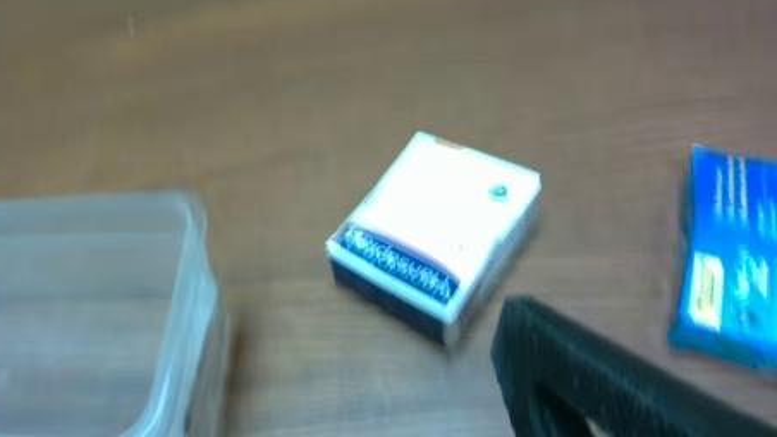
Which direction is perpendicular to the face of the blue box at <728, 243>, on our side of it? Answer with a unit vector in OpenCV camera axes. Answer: [-0.10, -0.62, -0.78]
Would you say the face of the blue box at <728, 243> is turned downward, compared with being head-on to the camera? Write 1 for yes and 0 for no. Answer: 0
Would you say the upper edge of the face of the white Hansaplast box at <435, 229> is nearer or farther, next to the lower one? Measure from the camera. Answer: farther
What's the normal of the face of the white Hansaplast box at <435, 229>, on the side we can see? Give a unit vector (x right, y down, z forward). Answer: [-0.08, -0.62, -0.78]
